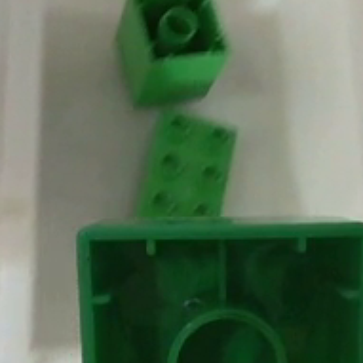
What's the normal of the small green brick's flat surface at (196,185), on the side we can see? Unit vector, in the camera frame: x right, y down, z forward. x=0.18, y=-0.39, z=-0.90
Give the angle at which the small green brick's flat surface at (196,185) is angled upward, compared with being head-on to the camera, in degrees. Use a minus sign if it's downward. 23
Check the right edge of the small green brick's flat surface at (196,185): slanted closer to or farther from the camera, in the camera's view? Farther
